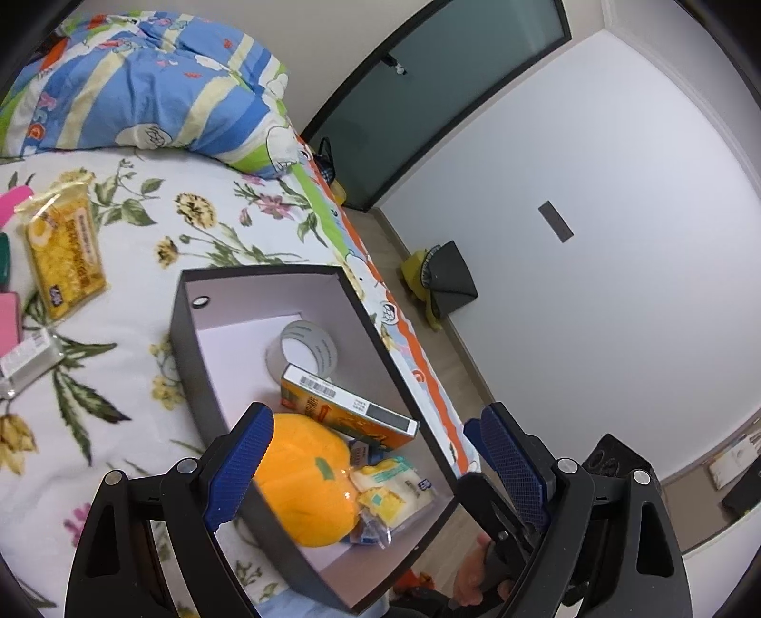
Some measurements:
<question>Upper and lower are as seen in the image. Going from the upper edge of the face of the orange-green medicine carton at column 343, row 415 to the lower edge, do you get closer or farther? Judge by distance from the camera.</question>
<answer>Farther</answer>
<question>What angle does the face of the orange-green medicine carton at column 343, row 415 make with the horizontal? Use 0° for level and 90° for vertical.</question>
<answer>86 deg</answer>
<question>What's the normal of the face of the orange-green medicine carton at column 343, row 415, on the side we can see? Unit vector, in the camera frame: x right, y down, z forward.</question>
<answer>(-0.25, 0.61, -0.75)</answer>
